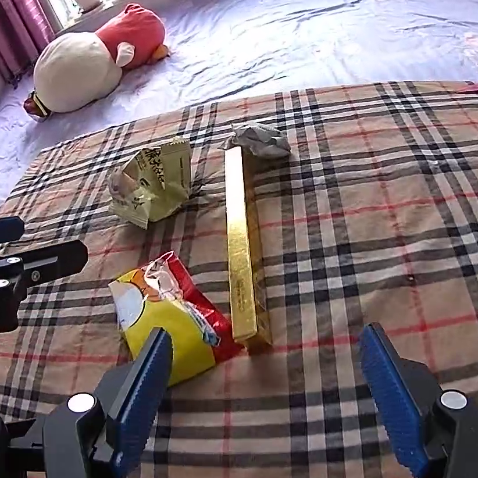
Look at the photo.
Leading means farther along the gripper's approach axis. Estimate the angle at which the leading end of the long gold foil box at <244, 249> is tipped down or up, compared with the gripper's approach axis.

35 degrees up

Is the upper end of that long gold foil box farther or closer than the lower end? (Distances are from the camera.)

Farther

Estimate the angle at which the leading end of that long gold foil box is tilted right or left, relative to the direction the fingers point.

7 degrees left

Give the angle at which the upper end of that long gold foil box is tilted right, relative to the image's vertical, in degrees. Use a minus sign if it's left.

-4

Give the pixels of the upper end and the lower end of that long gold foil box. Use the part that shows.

<237, 146> and <252, 351>

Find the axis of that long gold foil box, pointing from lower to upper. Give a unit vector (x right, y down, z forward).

[-0.05, -0.76, 0.65]

